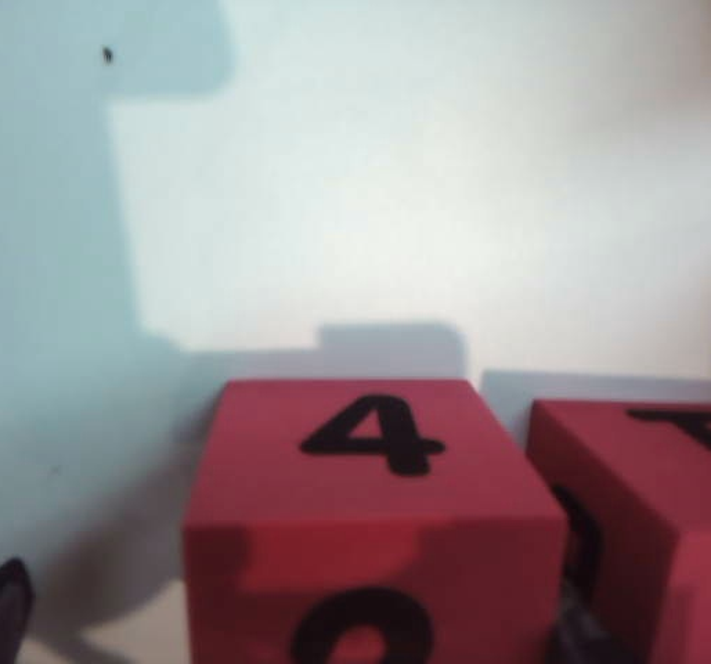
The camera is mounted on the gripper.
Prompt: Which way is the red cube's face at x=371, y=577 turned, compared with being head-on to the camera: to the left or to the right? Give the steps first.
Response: Normal (right, down, forward): (0.10, 0.25, -0.96)
Result: right

